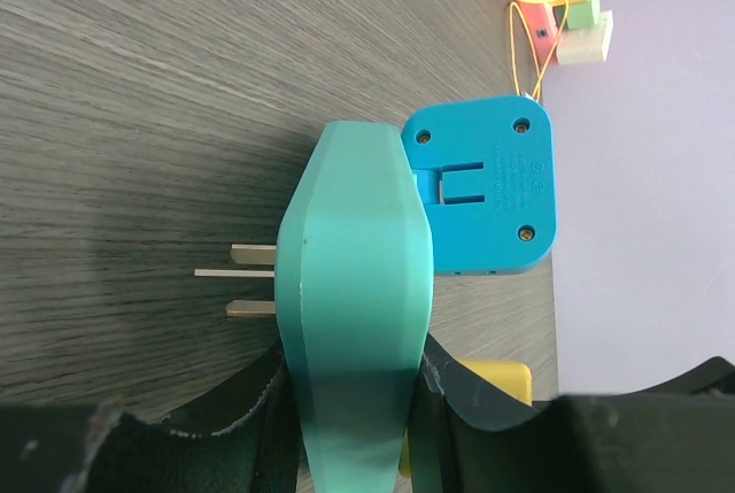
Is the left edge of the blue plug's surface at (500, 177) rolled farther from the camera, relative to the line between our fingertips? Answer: Yes.
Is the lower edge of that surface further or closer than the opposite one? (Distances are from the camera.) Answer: Closer.
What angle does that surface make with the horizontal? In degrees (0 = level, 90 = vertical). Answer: 70 degrees.
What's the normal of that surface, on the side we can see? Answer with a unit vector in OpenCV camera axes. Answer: (-0.22, -0.20, -0.95)
